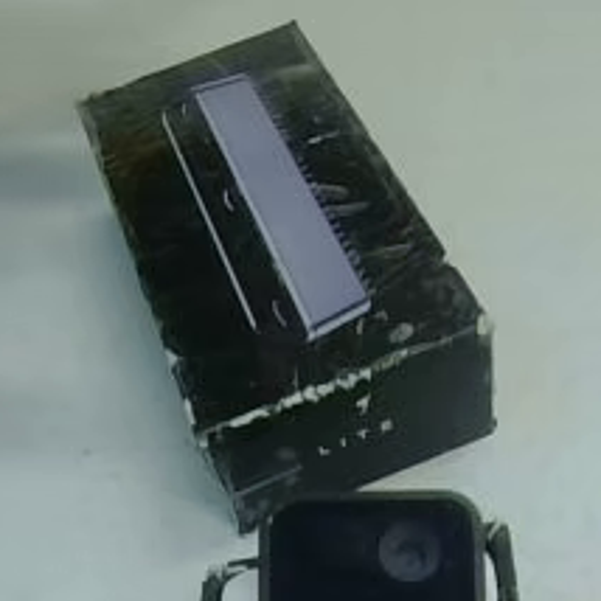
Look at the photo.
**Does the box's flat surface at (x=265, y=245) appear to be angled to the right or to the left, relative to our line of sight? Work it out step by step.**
Normal (right, down, forward): x=-0.20, y=-0.76, z=-0.62
Result: To the left.

